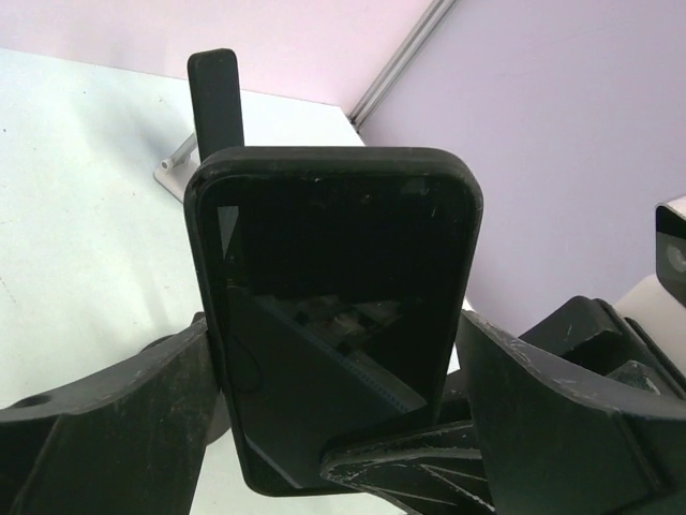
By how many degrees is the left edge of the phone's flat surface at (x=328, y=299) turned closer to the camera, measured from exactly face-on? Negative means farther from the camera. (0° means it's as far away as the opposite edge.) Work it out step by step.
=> Normal (right, down, forward): [0.03, 0.55, -0.83]
Result: 0
